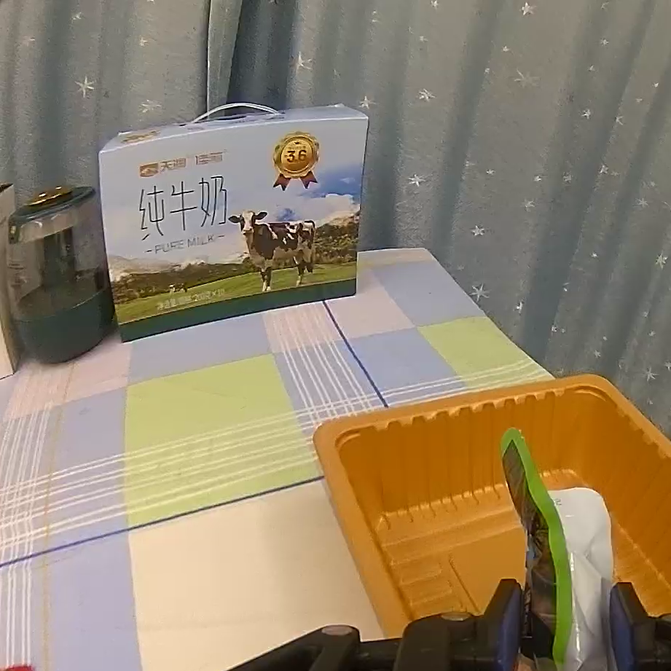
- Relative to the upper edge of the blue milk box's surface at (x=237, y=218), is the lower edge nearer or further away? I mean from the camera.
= Further away.
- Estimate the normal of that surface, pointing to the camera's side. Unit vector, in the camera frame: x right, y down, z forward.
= [0.25, 0.43, -0.87]
